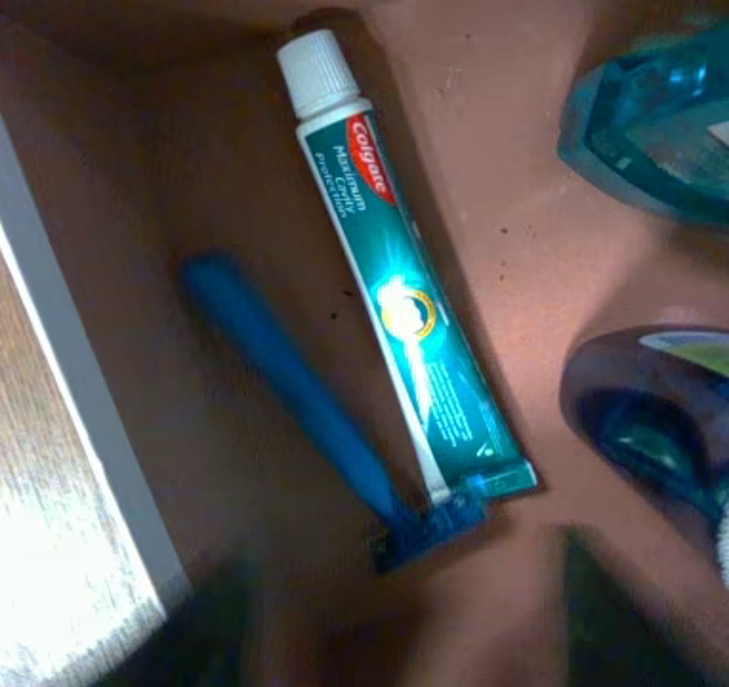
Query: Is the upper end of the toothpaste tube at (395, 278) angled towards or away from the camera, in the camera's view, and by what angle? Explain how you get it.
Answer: Ends: upper (298, 38); lower (486, 504)
Axis, lower to upper (right, down, forward): x=-0.38, y=-0.89, z=-0.26
Result: 12° towards.
